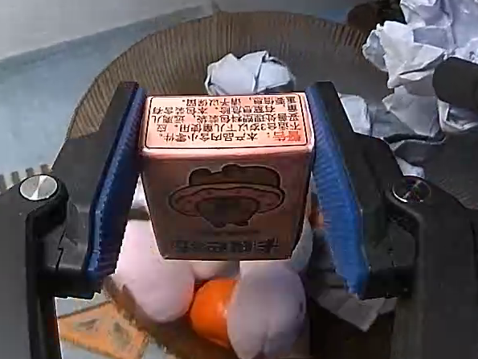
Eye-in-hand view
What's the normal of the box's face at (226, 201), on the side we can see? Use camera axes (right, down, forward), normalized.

(0.03, 0.79, -0.61)

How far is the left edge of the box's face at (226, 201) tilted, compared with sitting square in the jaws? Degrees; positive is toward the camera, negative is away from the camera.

0

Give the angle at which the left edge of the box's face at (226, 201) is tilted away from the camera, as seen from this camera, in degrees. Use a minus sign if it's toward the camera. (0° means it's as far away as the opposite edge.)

-1

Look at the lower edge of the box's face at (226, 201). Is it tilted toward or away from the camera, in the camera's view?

Away

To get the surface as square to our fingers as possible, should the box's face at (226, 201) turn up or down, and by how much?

Turn it 12° up

